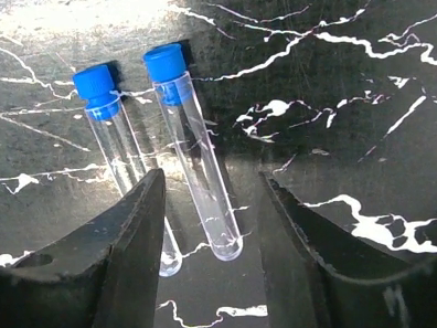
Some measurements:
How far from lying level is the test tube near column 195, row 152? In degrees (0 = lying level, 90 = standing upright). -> 7°
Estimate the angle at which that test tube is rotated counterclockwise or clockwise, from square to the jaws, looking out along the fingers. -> 15° CCW
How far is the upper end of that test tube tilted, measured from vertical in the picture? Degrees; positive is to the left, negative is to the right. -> 18
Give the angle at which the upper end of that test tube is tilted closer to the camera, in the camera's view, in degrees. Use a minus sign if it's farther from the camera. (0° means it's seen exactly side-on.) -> 32
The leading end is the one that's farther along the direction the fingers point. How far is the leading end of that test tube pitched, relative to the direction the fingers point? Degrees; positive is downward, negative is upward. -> -68
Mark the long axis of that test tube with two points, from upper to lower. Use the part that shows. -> column 161, row 46 and column 230, row 260
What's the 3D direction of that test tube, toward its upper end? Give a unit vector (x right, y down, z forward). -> (-0.24, -0.81, -0.53)
